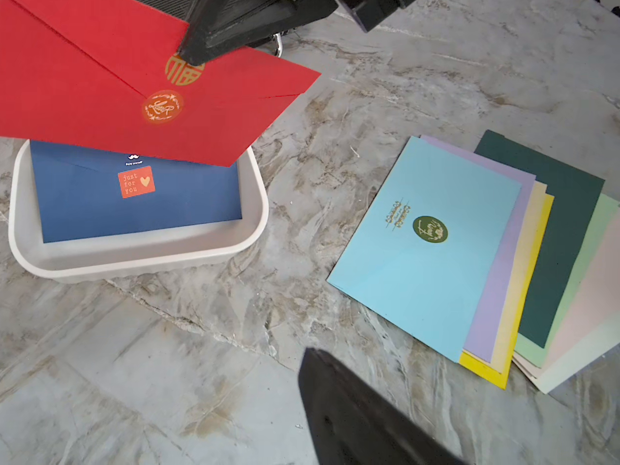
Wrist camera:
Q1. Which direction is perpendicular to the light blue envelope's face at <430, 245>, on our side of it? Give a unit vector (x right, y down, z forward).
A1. (0.35, -0.43, -0.84)

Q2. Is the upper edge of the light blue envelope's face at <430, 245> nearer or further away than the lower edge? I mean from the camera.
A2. further away

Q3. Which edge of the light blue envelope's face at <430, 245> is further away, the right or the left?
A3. right

